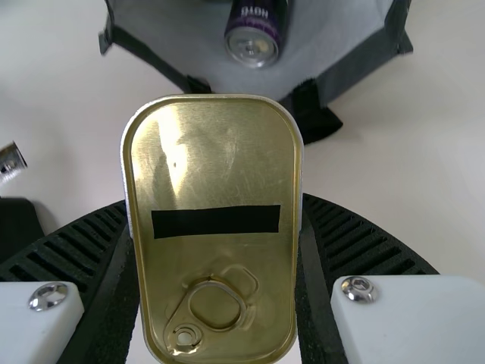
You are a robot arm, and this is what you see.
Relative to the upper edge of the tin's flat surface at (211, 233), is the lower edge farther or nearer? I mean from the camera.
farther
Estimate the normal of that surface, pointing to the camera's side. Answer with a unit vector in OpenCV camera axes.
x=0.05, y=0.13, z=-0.99
